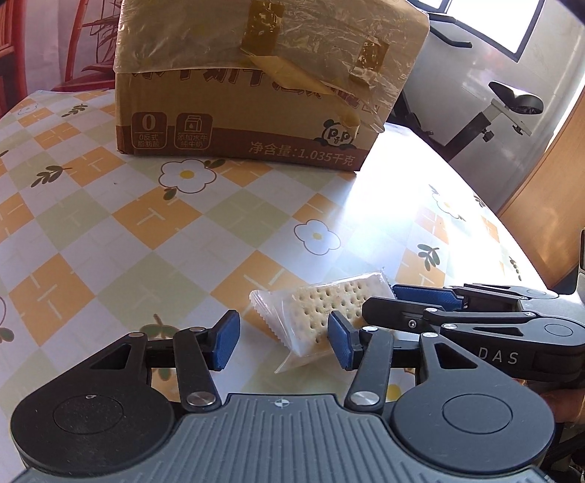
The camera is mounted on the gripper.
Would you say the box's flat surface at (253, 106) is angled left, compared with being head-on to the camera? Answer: No.
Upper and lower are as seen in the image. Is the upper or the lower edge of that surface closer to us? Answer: The upper edge.
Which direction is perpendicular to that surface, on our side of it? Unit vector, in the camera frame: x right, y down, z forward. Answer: (0.25, 0.77, -0.59)
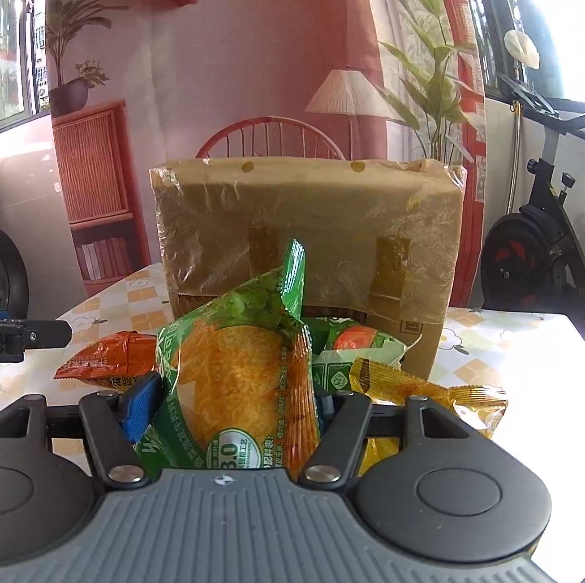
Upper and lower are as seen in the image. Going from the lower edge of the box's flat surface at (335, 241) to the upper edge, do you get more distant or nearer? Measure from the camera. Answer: Nearer.
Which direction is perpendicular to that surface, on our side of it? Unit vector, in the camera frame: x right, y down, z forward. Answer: (-0.29, 0.42, -0.86)
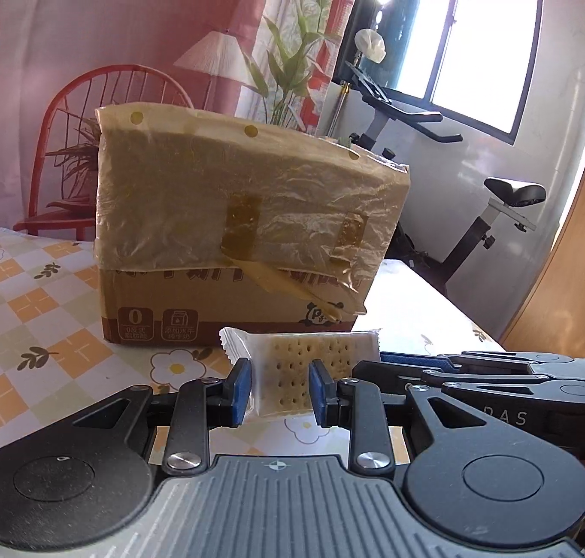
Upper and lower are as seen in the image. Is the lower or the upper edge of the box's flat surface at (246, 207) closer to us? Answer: The upper edge.
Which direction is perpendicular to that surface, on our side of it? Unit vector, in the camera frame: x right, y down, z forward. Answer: (0.32, 0.53, -0.78)
